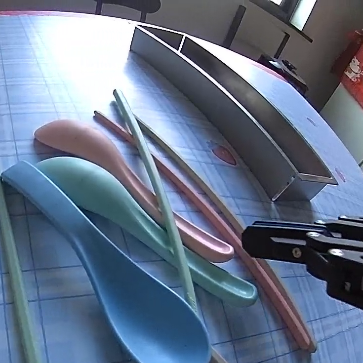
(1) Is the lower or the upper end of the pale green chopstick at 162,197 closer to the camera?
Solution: lower
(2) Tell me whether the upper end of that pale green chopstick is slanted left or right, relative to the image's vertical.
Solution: left
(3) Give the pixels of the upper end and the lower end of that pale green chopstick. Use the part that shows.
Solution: 115,89 and 193,312
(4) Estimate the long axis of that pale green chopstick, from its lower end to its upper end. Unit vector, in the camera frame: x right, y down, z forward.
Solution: x=-0.28, y=-0.70, z=0.65
